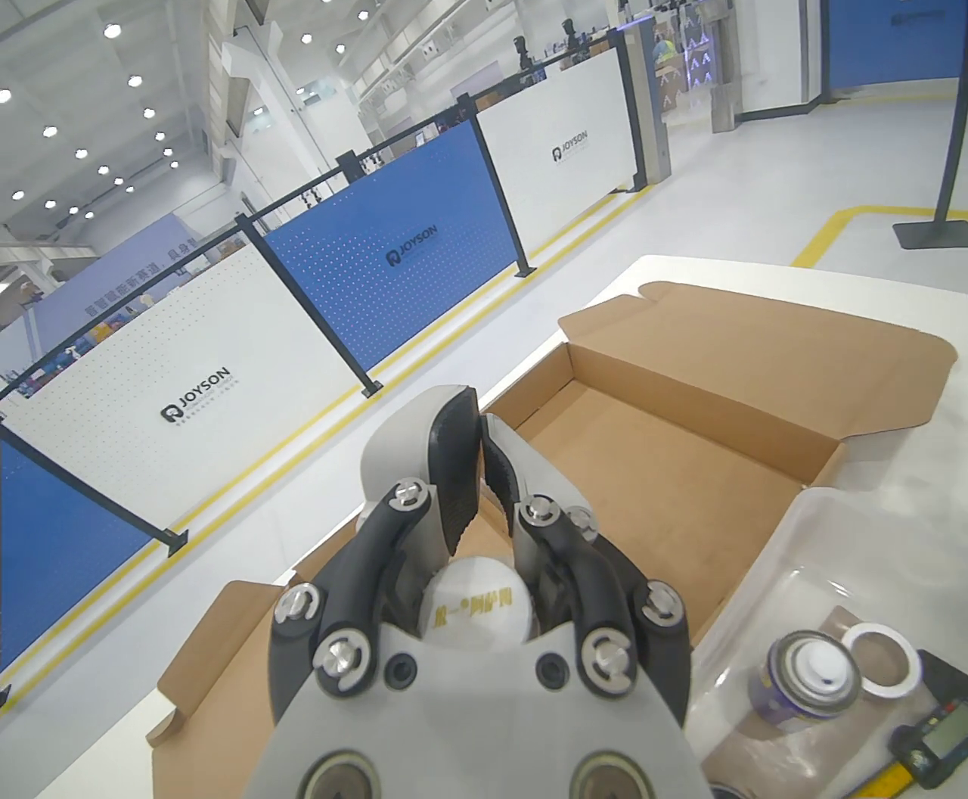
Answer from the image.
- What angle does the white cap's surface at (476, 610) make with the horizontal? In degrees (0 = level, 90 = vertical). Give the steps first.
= Normal (right, down, forward): [-0.17, -0.80, -0.58]
Up: [-0.35, -0.70, -0.63]
Result: 12°
